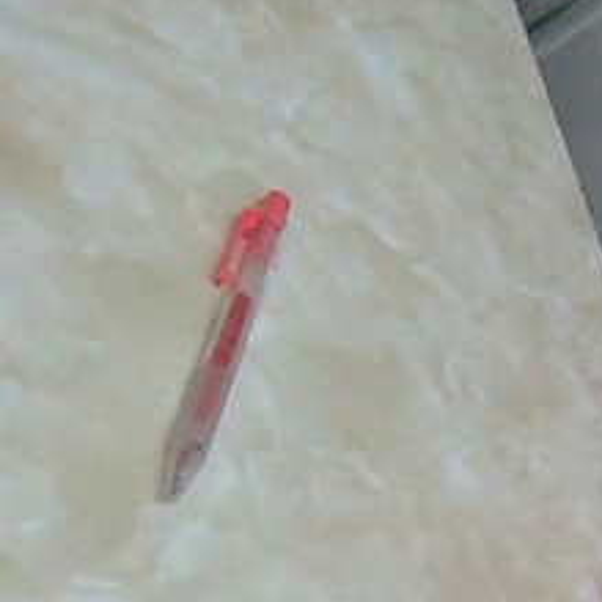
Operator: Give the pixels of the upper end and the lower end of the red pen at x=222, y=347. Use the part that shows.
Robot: x=272, y=188 and x=172, y=503
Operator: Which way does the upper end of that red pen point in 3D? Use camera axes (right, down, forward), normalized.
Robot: x=0.21, y=-0.67, z=0.71
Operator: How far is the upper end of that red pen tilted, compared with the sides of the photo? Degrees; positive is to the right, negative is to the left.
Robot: 18
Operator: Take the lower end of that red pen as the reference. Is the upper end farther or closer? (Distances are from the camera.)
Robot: Farther.
